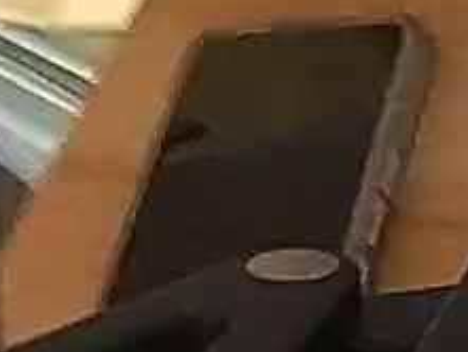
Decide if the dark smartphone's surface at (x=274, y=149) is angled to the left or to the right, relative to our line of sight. To the left
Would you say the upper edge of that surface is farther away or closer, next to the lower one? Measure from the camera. Farther away
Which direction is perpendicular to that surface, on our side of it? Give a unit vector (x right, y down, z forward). [-0.55, -0.52, -0.66]
